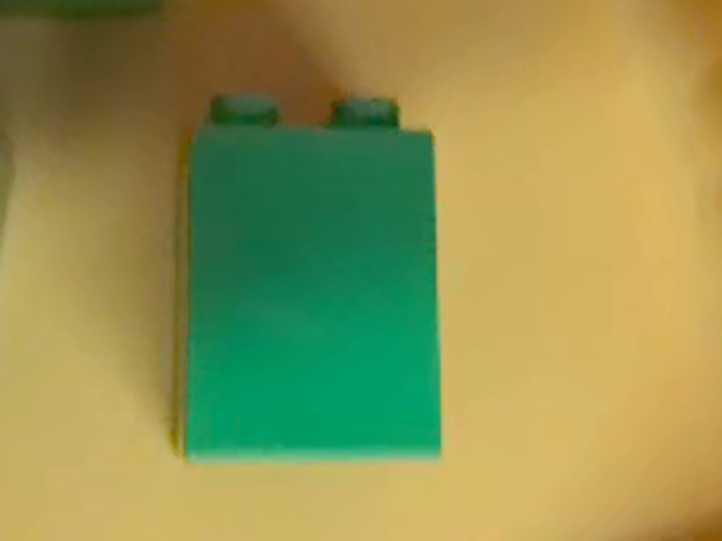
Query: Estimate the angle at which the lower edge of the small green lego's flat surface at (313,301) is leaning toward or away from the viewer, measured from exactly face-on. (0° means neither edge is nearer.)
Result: Toward by 4°.
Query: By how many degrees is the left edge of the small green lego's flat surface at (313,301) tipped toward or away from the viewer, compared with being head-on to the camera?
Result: Toward by 7°.
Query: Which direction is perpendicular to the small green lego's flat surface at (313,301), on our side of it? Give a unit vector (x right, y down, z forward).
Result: (0.14, -0.09, -0.99)
